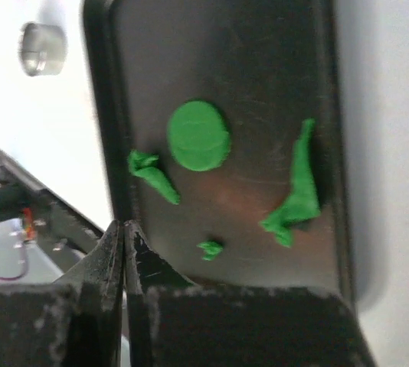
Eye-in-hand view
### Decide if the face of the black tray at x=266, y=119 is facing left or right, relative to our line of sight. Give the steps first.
Normal (right, down, forward): [-0.57, 0.20, -0.80]
Result: Left.

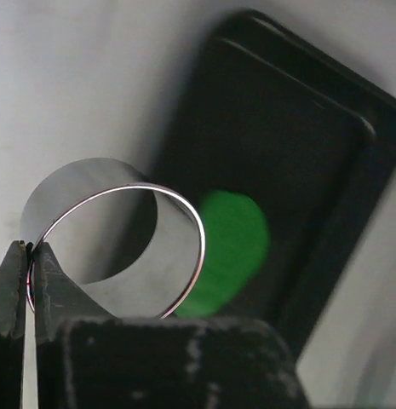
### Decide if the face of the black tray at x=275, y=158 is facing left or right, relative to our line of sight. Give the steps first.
Normal (right, down, forward): [0.61, 0.24, -0.75]
Result: Right.

